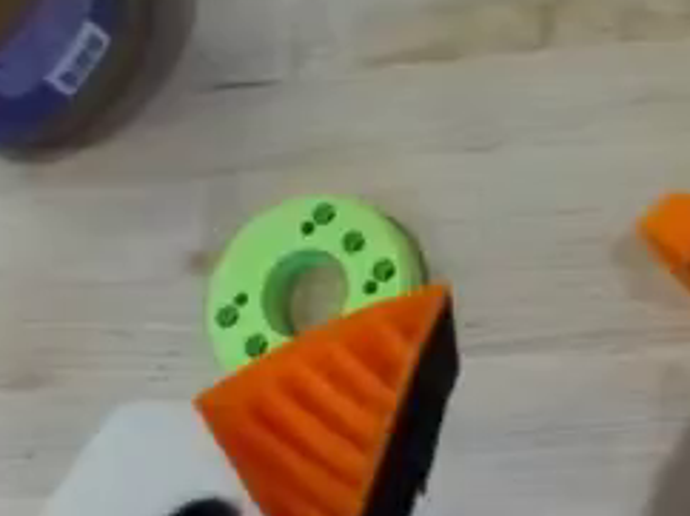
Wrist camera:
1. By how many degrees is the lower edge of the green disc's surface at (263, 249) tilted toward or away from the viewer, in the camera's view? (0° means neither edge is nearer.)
Toward by 16°.
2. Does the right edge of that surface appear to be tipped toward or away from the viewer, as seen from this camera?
Toward.
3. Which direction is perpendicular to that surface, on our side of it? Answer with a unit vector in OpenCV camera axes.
[-0.42, -0.24, -0.87]
